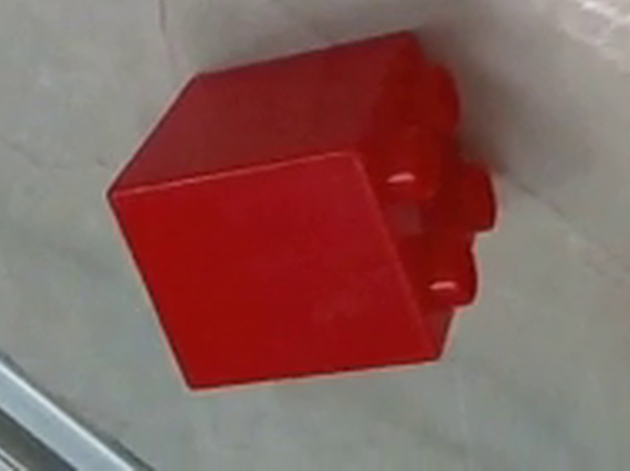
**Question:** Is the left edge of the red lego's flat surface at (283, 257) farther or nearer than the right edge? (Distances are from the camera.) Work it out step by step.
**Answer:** Normal (right, down, forward): x=-0.28, y=0.56, z=-0.78
Result: farther

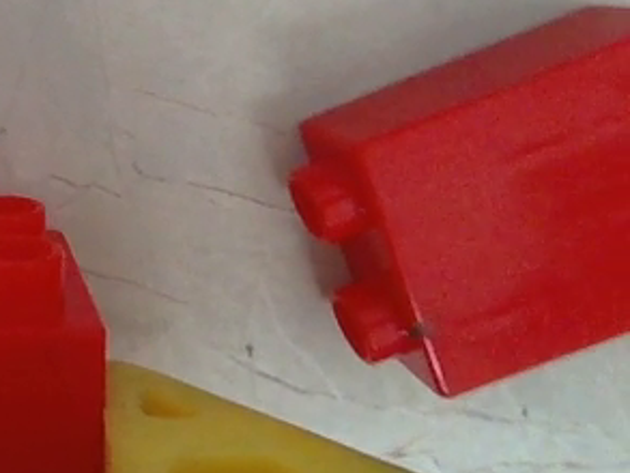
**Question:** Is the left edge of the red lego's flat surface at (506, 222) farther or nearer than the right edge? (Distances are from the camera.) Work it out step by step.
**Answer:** Normal (right, down, forward): x=0.36, y=0.30, z=-0.88
Result: nearer

